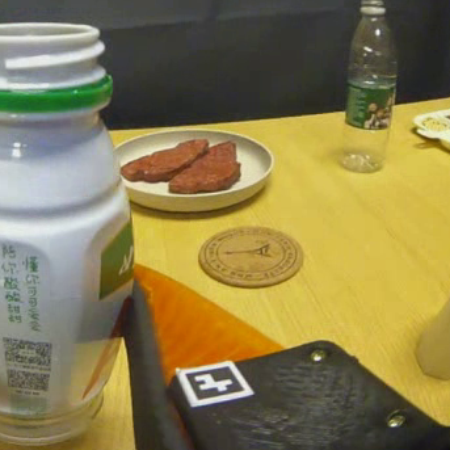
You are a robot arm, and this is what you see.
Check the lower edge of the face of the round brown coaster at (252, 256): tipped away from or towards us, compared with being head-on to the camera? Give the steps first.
Normal (right, down, forward): [0.04, -0.81, -0.58]
Result: Towards us
